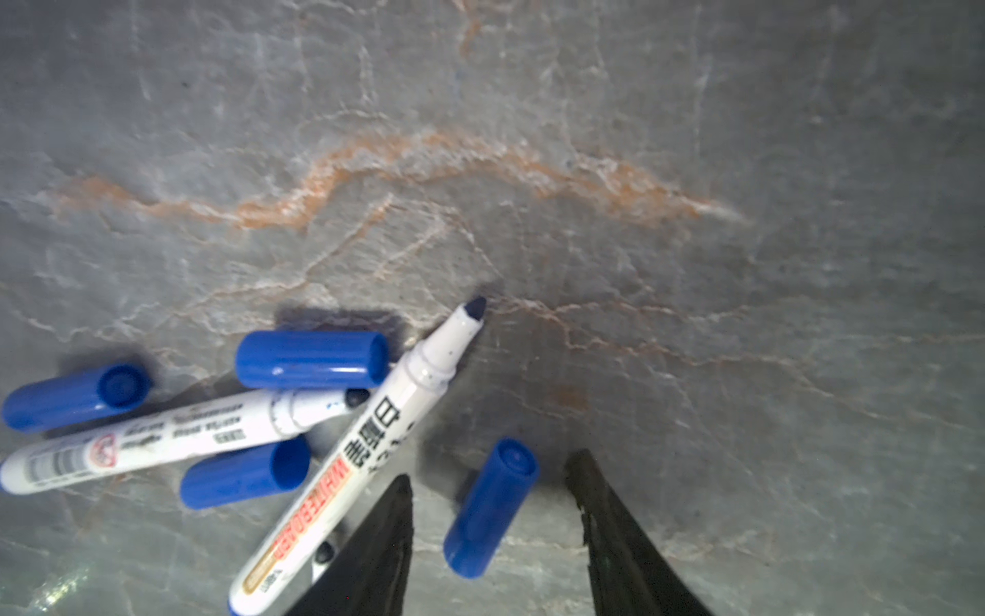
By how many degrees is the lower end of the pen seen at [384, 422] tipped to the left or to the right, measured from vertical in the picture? left by 38°
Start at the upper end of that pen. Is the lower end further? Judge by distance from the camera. yes
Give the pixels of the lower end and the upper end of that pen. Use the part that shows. [235, 615] and [482, 296]
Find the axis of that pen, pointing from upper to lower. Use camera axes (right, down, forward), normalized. [-0.62, 0.73, 0.27]
